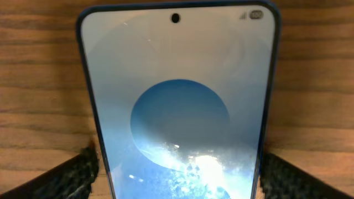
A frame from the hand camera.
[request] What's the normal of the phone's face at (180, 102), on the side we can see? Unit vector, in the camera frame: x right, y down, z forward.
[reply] [-0.02, 0.33, -0.94]
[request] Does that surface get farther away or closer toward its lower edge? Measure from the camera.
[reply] farther away
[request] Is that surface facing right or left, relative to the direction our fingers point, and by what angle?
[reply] 1° left
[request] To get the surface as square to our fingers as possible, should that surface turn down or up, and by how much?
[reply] turn it 7° down
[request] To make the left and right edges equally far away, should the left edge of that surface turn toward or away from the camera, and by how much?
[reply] 0°
